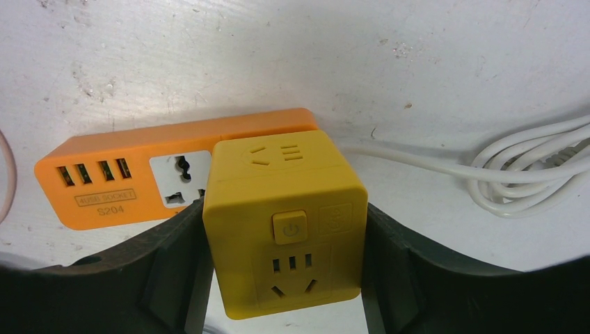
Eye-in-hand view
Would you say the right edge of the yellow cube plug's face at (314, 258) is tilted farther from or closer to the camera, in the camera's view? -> farther from the camera
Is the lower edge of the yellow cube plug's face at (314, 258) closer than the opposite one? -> nope
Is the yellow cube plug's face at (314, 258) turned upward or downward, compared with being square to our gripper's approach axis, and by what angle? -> 25° upward
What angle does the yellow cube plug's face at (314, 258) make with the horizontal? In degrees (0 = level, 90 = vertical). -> 3°
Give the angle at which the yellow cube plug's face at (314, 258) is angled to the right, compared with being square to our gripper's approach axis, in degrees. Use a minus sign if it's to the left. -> 9
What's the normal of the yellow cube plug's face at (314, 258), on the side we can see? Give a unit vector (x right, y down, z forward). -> [0.16, 0.42, -0.89]
